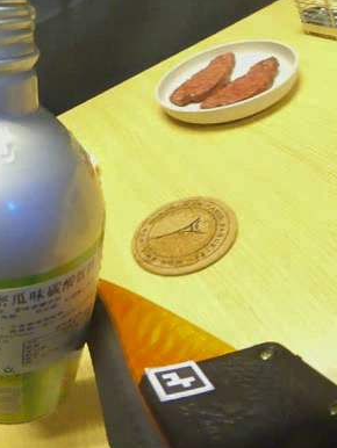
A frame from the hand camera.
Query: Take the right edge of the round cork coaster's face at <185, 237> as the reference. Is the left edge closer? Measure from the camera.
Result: nope
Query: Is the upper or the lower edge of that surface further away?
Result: the upper edge
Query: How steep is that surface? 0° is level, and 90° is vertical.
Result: 0°
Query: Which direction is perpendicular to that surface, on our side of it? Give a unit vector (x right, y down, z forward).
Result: (-0.26, -0.63, -0.73)
